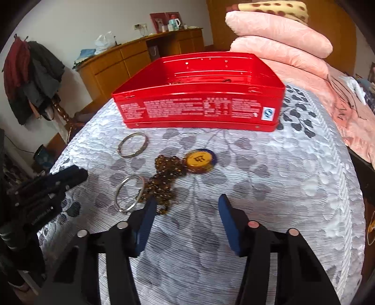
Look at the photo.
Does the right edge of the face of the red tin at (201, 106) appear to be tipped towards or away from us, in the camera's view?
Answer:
Towards.
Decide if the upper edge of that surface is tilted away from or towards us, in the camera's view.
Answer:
Towards.
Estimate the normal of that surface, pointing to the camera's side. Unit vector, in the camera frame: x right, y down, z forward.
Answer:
x=-0.20, y=0.75, z=-0.63
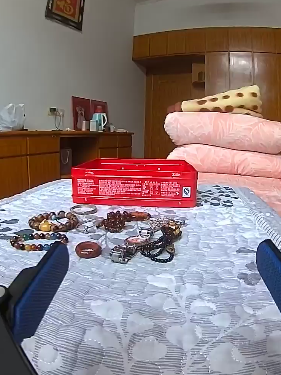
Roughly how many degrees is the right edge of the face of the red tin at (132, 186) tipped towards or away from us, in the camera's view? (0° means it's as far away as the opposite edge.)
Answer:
6° towards.
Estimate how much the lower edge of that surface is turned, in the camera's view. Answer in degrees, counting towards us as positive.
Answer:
-11
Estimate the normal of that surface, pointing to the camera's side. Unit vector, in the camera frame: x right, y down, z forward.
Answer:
x=-0.07, y=0.20, z=-0.98
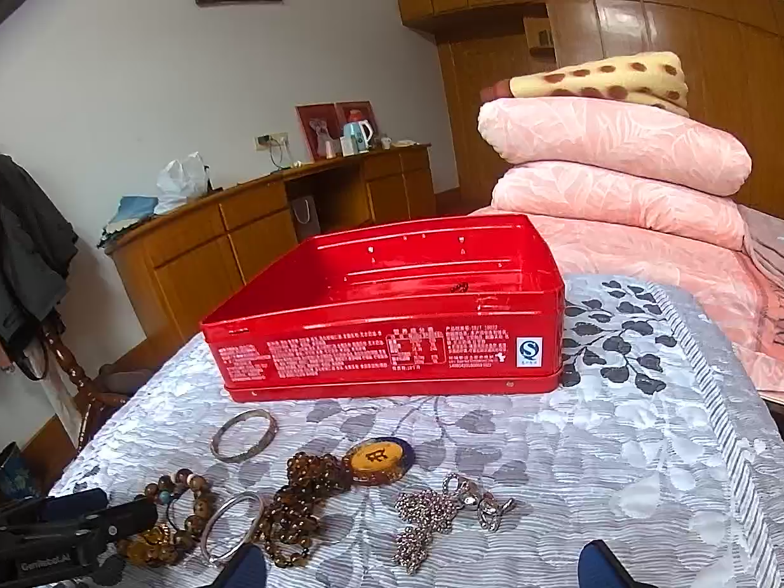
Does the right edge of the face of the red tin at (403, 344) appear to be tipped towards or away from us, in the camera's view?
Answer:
Towards.
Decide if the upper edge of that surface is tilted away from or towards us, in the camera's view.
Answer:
Towards.
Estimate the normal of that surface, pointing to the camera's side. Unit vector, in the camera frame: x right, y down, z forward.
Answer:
x=-0.20, y=0.37, z=-0.90
